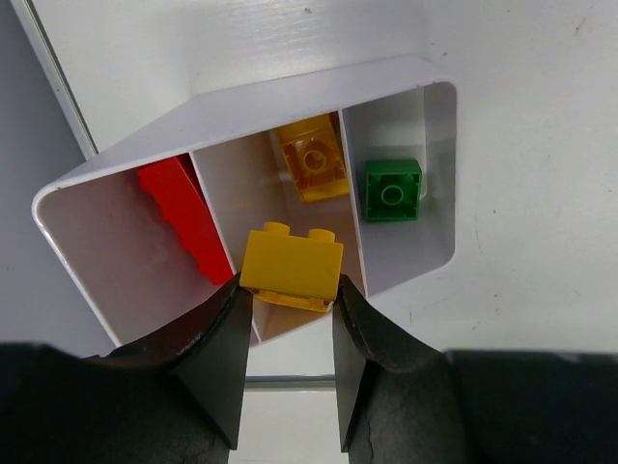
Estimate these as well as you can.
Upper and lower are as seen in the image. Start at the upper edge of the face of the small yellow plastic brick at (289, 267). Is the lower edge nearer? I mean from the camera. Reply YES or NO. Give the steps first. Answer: Normal (right, down, forward): x=0.00, y=-0.37, z=-0.93
Result: YES
